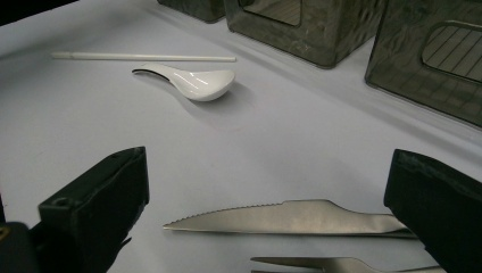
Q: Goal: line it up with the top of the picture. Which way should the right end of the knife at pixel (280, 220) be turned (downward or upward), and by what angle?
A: 0°.
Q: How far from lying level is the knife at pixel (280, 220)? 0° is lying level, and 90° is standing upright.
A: 1°.
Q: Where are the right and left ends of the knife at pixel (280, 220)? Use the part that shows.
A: (412, 219) and (164, 221)
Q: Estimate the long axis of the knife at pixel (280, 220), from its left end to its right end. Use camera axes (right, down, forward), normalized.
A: (0.99, -0.05, -0.15)
